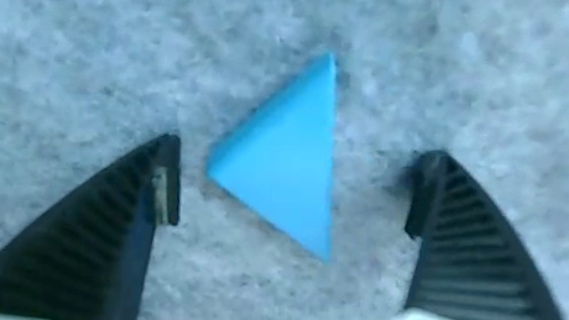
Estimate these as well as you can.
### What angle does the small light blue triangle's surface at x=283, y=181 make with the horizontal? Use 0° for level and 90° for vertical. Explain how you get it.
Normal (right, down, forward): x=0.04, y=0.56, z=-0.83
Up: x=0.07, y=0.61, z=-0.79
Result: 4 degrees

